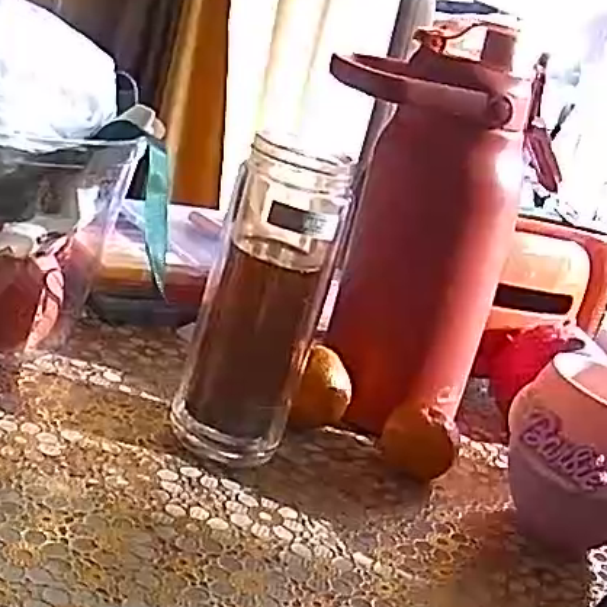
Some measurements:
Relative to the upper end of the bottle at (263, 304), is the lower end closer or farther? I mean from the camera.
farther

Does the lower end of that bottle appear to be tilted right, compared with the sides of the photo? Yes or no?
no

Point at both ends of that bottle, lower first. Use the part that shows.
(219, 462) and (302, 145)

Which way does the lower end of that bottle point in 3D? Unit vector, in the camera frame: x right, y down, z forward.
x=-0.26, y=0.90, z=0.36

